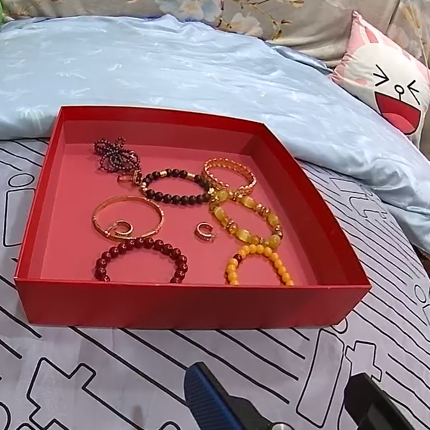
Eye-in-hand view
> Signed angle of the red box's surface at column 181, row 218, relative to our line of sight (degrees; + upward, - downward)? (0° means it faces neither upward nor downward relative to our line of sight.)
49
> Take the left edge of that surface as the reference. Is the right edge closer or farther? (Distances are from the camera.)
farther
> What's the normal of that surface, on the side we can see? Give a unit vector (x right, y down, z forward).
x=0.26, y=-0.75, z=-0.61
